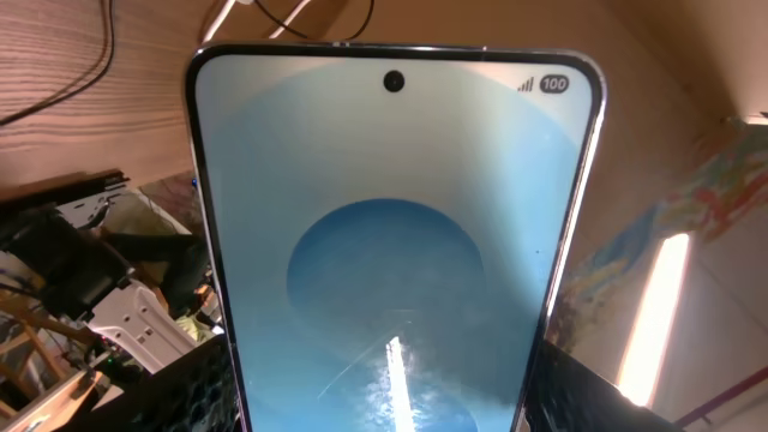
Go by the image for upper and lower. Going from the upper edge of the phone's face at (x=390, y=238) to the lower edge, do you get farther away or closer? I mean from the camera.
farther away
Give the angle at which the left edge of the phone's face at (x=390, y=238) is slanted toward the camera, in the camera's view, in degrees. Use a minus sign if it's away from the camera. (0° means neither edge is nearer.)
-1
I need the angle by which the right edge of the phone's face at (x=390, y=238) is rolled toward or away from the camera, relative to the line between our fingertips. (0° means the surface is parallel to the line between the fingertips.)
toward by 2 degrees
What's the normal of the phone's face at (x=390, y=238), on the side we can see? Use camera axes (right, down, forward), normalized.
x=-0.03, y=0.37, z=-0.93
